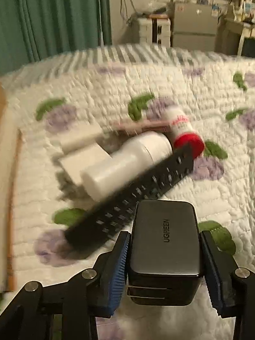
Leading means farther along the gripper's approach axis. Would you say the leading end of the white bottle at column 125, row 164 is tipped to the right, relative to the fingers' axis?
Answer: yep
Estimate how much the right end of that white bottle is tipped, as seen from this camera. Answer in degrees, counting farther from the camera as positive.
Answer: 28
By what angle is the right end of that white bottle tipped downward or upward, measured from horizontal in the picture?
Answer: 37° up
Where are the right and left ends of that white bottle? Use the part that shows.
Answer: column 165, row 135 and column 87, row 193
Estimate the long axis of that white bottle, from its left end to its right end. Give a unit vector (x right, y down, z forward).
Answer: x=0.72, y=-0.55, z=0.43
